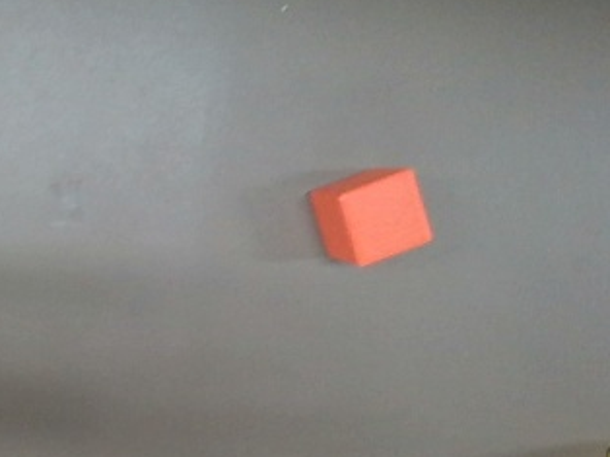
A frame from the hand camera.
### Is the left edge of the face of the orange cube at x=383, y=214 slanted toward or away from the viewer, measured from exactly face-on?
Toward the viewer

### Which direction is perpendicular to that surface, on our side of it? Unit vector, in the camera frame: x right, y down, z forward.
(0.40, 0.12, -0.91)

